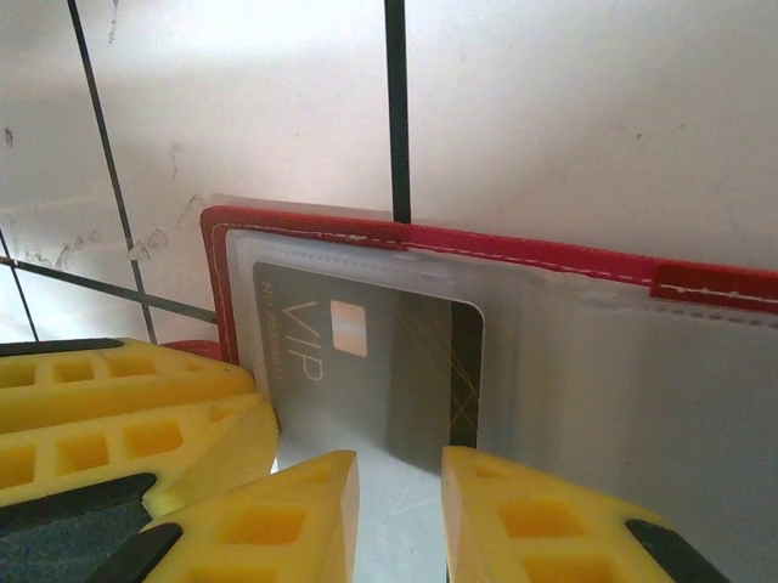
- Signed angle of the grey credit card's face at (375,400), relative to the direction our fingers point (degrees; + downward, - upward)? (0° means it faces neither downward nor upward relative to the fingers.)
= -7
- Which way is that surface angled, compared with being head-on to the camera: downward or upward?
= down
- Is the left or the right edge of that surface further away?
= left
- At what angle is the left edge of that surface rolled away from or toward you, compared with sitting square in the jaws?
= away by 31°
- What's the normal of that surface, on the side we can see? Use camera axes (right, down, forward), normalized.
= (-0.53, 0.29, -0.80)
